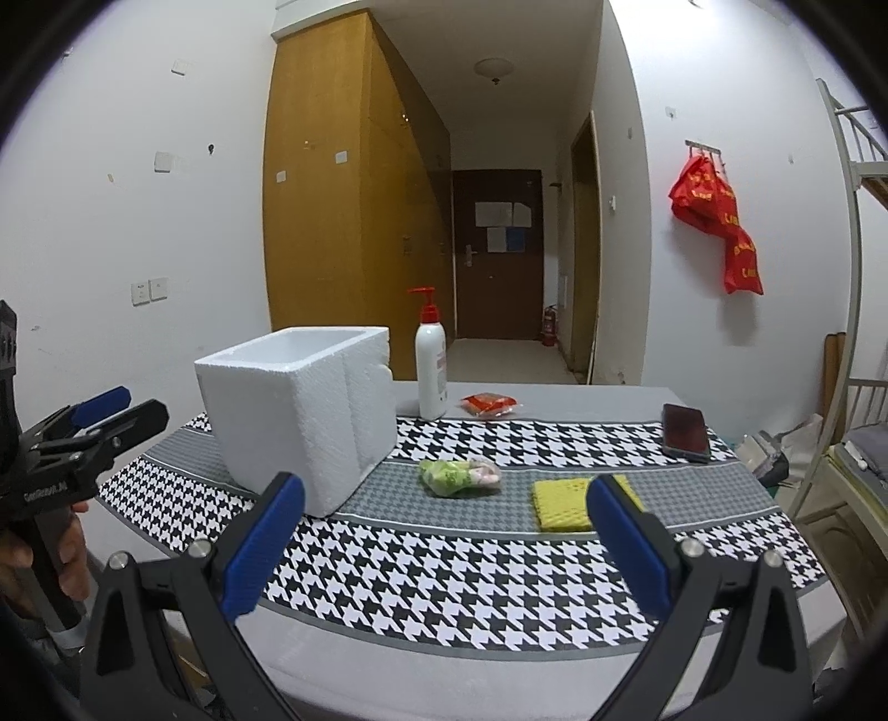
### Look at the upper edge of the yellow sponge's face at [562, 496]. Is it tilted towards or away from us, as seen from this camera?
Away

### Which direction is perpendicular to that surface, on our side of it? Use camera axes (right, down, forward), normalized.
x=-0.01, y=-0.96, z=-0.29

